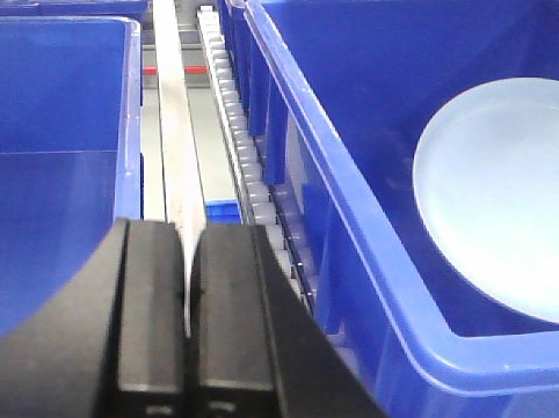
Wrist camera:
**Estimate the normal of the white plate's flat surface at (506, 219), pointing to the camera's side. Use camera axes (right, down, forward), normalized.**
x=-0.02, y=-0.38, z=-0.92

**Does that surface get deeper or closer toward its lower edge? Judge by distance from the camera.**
Closer

